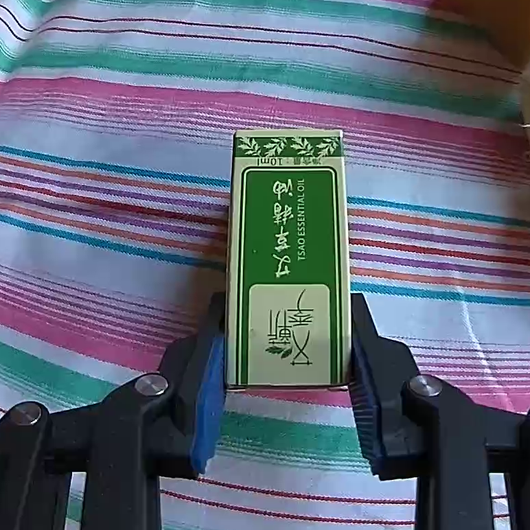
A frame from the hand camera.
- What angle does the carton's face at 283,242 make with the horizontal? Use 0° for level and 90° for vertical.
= 9 deg
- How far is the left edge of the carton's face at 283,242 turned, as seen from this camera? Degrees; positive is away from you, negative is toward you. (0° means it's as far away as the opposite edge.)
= 9
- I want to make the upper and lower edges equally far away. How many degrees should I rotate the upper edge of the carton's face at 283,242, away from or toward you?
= turn it toward me by 15 deg
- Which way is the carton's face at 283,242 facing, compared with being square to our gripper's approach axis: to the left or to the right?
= left
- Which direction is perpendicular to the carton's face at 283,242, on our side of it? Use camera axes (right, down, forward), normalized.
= [-0.20, -0.20, -0.96]
